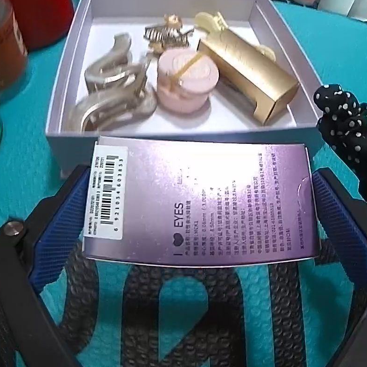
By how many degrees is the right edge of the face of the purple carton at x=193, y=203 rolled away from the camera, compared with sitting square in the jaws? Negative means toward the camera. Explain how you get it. Normal (right, down, forward): x=0.05, y=-0.25, z=-0.97
Line between the fingertips: x=1.00, y=0.01, z=-0.04
Result: 5
